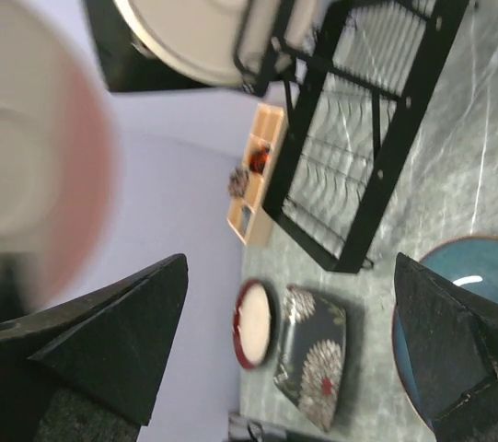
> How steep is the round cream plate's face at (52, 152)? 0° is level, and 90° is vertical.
49 degrees.
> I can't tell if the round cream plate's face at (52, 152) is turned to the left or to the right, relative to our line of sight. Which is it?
Right.
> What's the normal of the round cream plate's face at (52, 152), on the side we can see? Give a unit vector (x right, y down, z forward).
[0.89, 0.09, -0.44]
